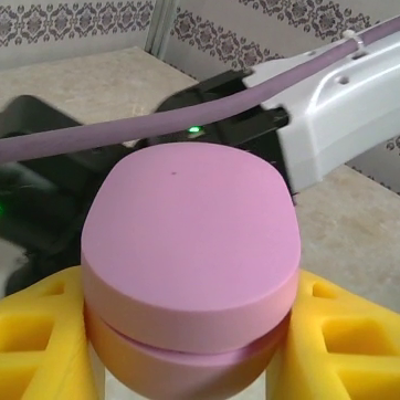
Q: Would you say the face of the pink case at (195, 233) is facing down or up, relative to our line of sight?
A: Up
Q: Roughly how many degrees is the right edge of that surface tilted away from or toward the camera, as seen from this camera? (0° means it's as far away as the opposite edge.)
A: 4 degrees away from the camera
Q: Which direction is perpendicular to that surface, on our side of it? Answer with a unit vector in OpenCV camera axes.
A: x=0.05, y=-0.78, z=-0.63
